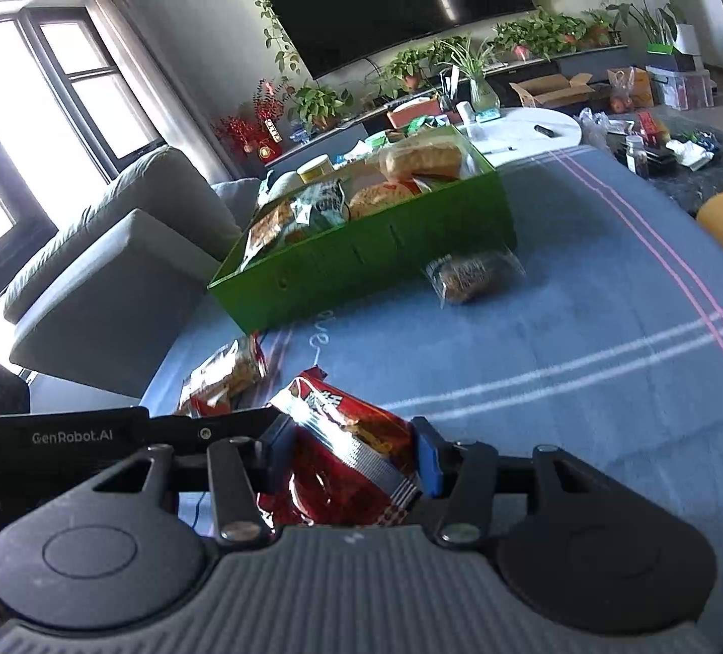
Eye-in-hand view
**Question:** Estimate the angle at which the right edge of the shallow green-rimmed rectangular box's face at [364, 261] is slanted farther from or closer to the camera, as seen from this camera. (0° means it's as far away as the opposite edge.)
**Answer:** 4° closer

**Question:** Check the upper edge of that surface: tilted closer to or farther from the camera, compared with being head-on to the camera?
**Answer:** Closer

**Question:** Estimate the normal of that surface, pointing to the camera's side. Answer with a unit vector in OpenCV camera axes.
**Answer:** x=-0.07, y=0.65, z=-0.76

